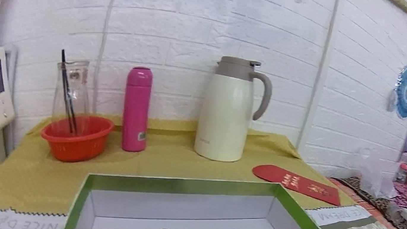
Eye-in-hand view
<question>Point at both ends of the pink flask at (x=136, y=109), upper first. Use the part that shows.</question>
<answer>(x=140, y=66) and (x=134, y=151)</answer>
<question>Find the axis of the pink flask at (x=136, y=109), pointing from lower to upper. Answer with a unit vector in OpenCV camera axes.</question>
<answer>[0.13, -0.98, -0.15]</answer>
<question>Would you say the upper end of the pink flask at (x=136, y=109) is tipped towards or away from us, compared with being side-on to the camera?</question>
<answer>towards</answer>
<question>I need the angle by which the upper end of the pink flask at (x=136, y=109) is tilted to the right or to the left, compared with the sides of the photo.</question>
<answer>4 degrees right</answer>
